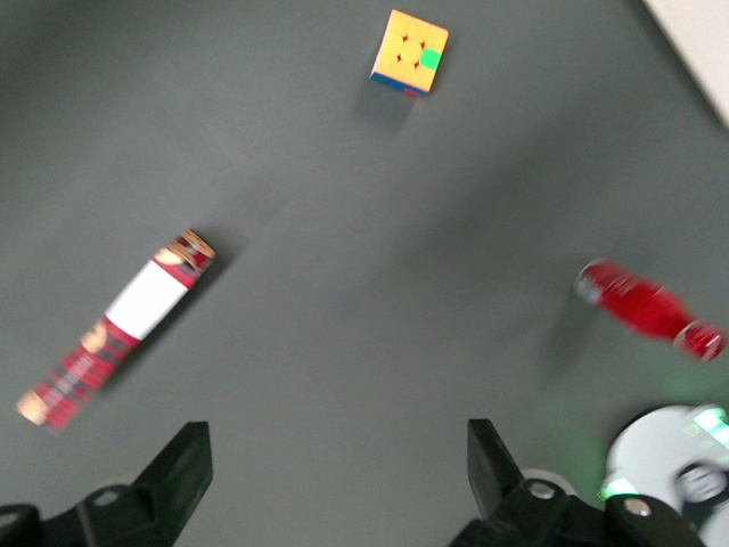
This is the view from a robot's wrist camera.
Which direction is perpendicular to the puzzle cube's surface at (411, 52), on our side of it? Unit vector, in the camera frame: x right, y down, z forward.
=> (0.06, 0.26, -0.96)
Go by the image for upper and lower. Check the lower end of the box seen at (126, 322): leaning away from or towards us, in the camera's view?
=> away from us
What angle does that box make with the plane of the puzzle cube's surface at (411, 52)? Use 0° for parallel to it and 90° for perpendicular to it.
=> 3 degrees
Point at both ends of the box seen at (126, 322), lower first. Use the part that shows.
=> (33, 423) and (203, 238)
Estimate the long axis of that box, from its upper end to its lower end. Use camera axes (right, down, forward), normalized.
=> (-0.70, 0.71, 0.09)
